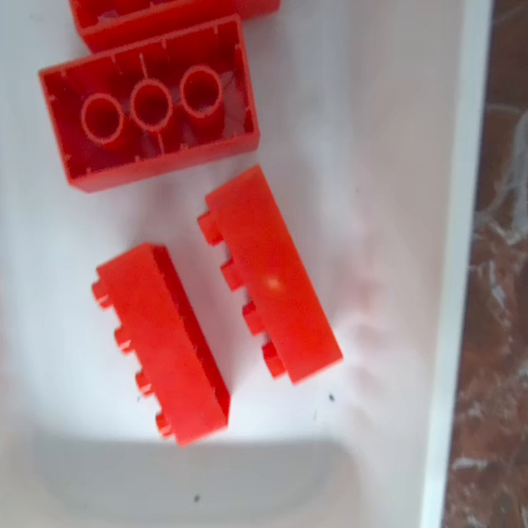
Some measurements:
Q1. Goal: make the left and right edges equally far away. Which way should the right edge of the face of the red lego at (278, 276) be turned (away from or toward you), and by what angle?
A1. Turn it 4° toward me

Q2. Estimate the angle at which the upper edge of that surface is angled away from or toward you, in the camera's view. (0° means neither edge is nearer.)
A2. 2° toward

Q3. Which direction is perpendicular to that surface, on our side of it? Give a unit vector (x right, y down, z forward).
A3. x=0.04, y=0.01, z=-1.00

